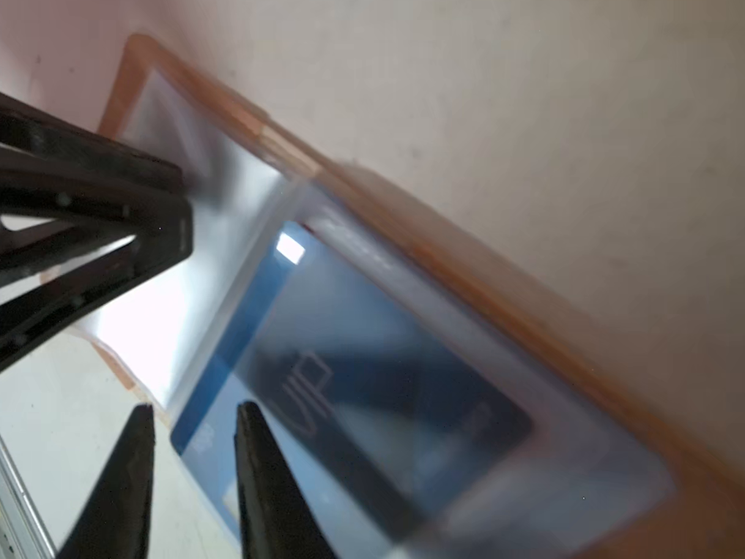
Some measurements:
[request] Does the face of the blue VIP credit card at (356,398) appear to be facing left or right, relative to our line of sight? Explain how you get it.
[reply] Normal (right, down, forward): x=-0.27, y=0.24, z=-0.93
Result: left
